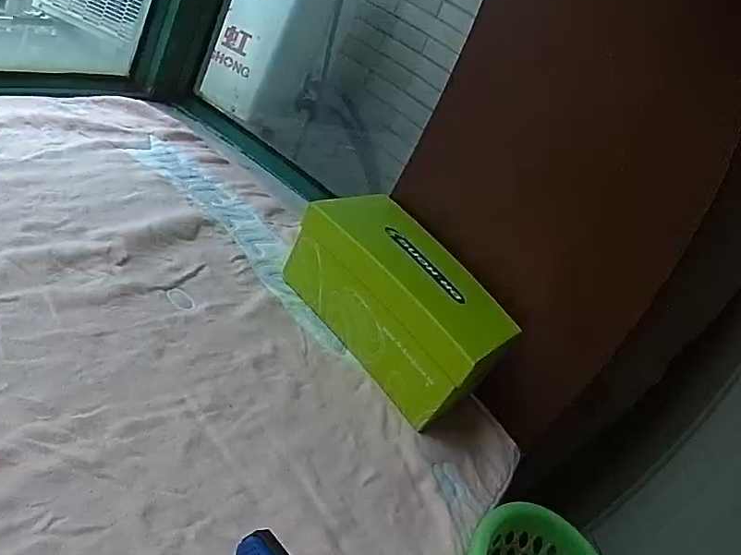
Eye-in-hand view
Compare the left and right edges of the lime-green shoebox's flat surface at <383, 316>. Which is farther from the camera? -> The left edge
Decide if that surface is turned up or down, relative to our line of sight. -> Down
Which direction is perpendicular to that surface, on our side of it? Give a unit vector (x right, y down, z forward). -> (-0.54, 0.15, -0.83)
